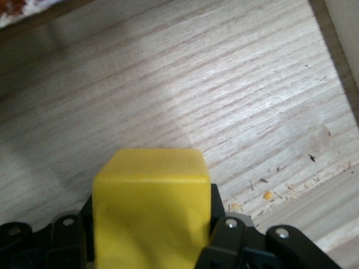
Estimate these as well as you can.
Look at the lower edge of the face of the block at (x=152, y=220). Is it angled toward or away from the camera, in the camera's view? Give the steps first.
Normal (right, down, forward): (0.01, 0.19, -0.98)
Result: away
